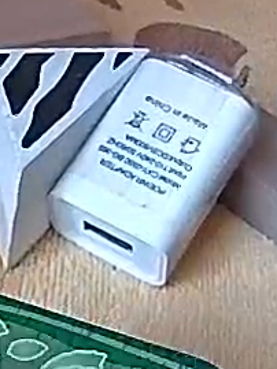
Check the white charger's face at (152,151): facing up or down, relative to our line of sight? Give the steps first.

Normal (right, down, forward): [0.02, -0.48, -0.88]
Result: Up

